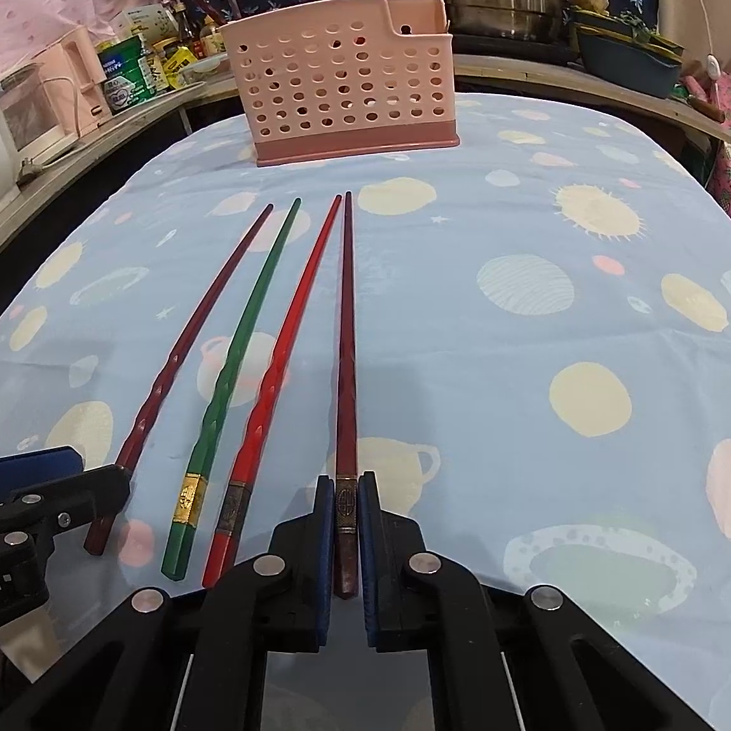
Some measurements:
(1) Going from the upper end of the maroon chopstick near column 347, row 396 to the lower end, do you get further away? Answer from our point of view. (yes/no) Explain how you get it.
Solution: Ends: lower column 345, row 599; upper column 348, row 193
Axis, upper to lower (right, down, forward): [0.02, 0.77, -0.64]
Result: no
